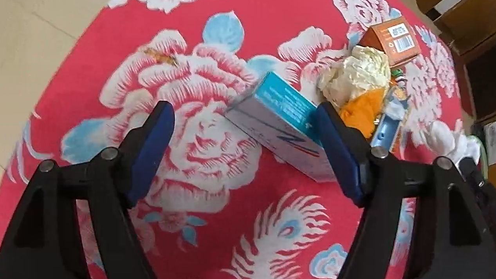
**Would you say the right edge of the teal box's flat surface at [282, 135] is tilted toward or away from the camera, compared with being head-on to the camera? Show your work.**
Normal (right, down, forward): x=-0.48, y=0.80, z=-0.36
Result: toward

